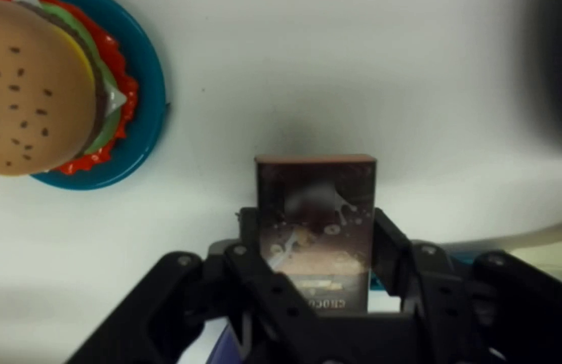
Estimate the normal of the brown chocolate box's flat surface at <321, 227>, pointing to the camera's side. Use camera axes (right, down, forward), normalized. x=0.07, y=0.19, z=-0.98
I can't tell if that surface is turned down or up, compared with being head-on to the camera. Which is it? Down.
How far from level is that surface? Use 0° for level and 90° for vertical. 5°.
